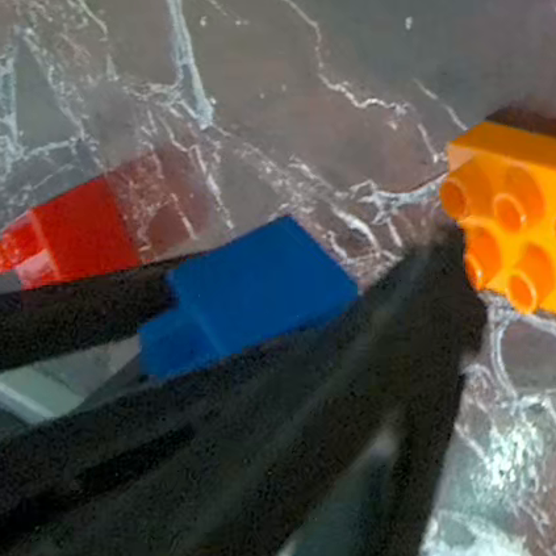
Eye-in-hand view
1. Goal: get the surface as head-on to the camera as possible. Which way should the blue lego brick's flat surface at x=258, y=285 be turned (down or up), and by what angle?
Turn it down by 56 degrees.
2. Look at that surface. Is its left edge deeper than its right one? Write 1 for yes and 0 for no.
1
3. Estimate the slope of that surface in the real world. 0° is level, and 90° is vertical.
89 degrees.
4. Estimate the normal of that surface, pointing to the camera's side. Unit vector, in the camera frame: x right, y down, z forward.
[-0.24, -0.81, -0.54]
